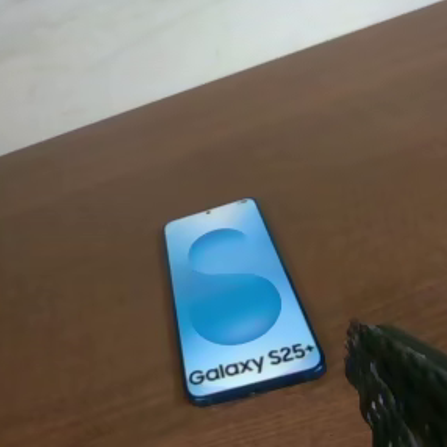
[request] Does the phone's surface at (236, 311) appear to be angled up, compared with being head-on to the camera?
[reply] Yes
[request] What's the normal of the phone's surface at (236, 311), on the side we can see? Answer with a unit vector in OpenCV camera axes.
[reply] (-0.24, -0.75, -0.61)
